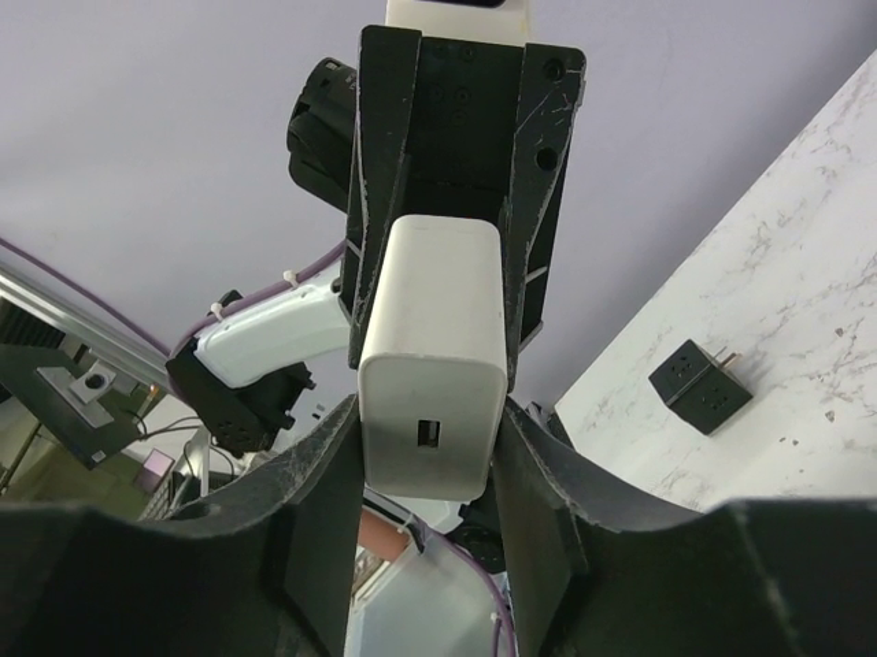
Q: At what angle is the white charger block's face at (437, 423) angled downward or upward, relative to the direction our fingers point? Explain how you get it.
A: Normal (right, down, forward): x=-0.05, y=0.56, z=-0.82
Fingers: x=-0.01, y=-0.76, z=0.65
Result: 15° upward.
